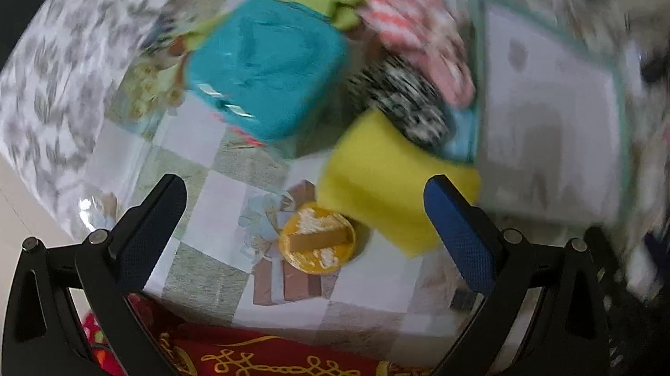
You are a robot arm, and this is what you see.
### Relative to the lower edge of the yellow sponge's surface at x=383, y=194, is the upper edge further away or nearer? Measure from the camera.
nearer

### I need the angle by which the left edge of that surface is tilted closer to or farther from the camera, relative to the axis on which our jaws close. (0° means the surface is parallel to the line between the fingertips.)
19 deg farther from the camera

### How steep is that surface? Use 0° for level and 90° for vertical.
26 deg

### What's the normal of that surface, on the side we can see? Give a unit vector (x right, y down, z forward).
[-0.21, 0.27, -0.94]

